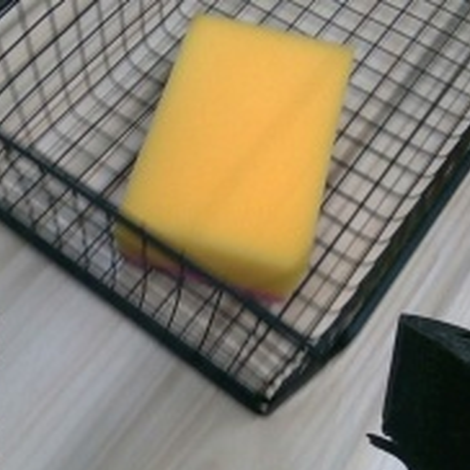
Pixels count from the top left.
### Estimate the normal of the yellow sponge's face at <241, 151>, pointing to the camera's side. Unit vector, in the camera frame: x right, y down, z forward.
[0.13, -0.48, -0.87]

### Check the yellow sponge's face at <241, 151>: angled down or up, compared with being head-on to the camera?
Up

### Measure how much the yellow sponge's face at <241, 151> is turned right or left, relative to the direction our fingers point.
2 degrees left

